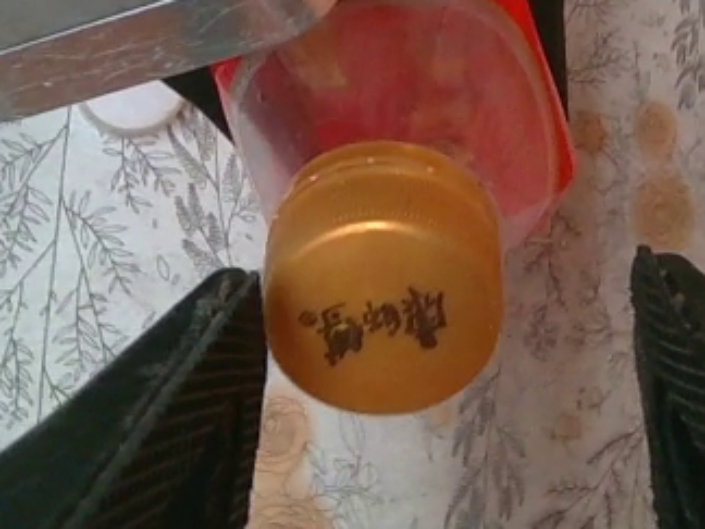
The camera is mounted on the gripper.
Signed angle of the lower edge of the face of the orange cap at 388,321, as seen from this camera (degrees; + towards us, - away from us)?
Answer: -36
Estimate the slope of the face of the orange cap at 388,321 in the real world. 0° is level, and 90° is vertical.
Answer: 35 degrees
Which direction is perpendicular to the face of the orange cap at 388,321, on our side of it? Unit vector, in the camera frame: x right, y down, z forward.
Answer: [-0.02, 0.54, -0.84]
